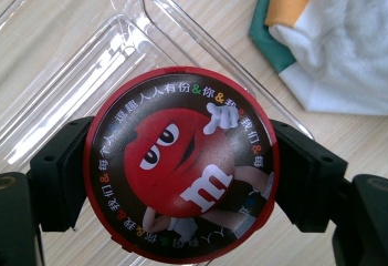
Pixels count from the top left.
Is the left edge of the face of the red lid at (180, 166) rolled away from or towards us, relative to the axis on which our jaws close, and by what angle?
1° away
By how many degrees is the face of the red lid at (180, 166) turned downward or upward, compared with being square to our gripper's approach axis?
14° up
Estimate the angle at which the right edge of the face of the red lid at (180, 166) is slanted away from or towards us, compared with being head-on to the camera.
4° away
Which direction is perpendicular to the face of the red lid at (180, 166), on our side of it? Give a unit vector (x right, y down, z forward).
x=0.12, y=0.05, z=-0.99
